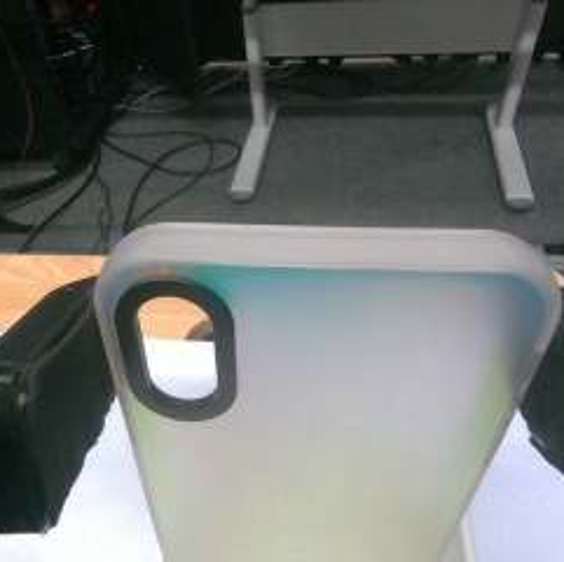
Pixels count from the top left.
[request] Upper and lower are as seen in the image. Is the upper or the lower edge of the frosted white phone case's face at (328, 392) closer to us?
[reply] the upper edge
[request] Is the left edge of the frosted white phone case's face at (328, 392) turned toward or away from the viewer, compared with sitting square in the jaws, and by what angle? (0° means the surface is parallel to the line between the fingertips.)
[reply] 3° away from the viewer
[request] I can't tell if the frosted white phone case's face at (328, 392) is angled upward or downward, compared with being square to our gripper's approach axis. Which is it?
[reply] downward
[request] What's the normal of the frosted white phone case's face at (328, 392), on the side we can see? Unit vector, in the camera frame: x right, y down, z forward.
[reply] x=-0.01, y=0.54, z=-0.84
